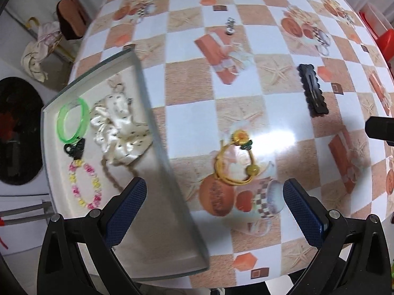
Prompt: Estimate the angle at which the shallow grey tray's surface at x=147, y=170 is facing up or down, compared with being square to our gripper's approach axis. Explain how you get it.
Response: Normal (right, down, forward): (-0.08, -0.10, -0.99)
Fingers: (0.09, -0.36, 0.93)
Result: 26 degrees up

